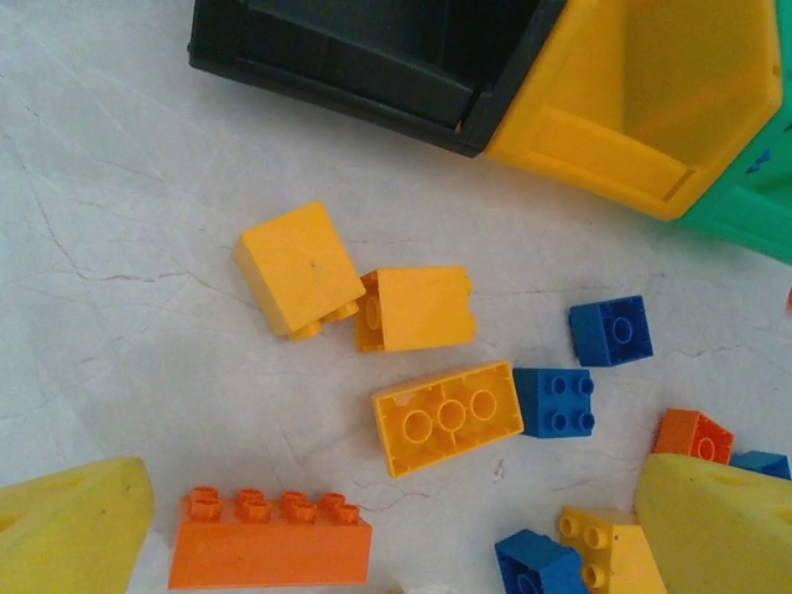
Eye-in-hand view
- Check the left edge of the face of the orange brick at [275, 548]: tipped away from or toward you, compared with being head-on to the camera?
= toward me
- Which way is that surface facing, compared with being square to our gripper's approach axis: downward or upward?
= upward
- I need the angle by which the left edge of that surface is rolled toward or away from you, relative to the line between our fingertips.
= 23° toward me
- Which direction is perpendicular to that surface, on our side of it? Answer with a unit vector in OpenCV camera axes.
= x=0.41, y=-0.11, z=-0.91
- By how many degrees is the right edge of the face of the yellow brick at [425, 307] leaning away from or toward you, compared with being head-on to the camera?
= 27° away from me
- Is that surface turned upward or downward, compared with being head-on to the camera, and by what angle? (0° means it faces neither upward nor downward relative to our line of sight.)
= 7° upward
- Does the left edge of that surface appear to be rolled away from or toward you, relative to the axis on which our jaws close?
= toward me
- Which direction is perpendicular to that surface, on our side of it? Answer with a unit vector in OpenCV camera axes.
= x=0.40, y=-0.12, z=-0.91
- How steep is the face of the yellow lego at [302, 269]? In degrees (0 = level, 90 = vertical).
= 1°
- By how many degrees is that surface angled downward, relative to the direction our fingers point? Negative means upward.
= -34
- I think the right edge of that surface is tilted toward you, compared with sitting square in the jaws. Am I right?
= no
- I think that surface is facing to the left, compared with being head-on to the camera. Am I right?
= no
